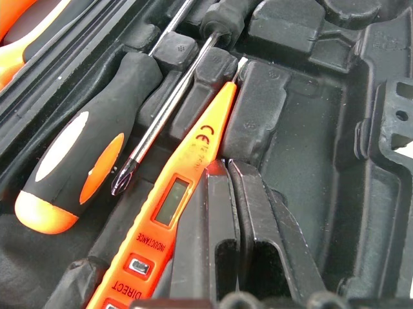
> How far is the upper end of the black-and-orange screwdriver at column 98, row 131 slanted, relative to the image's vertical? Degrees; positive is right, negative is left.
35
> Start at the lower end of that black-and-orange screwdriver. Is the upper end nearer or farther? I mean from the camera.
farther
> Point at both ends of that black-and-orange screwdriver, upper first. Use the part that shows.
column 159, row 45 and column 30, row 228
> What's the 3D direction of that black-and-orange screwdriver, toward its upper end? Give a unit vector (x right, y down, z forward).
x=0.37, y=-0.82, z=0.43
